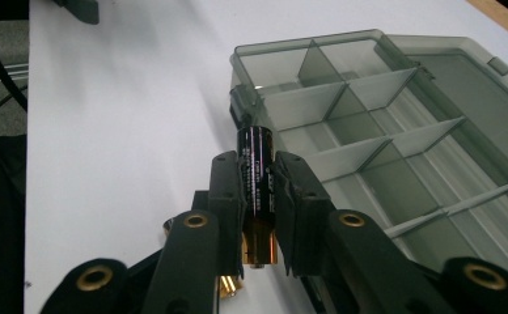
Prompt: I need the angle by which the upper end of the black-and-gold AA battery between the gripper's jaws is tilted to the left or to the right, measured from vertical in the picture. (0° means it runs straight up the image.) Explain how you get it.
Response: Ends: upper (256, 126); lower (262, 267)
Result: Left by 2 deg

